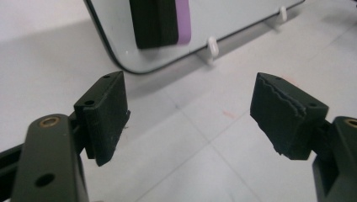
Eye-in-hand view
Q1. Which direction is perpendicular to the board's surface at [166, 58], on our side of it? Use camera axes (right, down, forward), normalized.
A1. [0.57, 0.17, -0.80]

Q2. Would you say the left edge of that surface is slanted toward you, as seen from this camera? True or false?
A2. true

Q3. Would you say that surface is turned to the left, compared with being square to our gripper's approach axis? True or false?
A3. false

